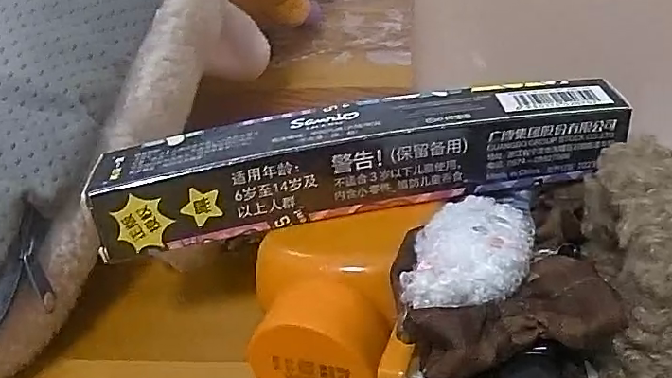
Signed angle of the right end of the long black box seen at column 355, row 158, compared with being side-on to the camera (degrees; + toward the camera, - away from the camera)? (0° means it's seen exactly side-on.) -4
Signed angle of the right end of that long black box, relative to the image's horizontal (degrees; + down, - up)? -10
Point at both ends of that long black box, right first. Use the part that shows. column 633, row 123 and column 86, row 221
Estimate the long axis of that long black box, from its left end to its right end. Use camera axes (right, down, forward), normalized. [0.99, -0.16, 0.03]
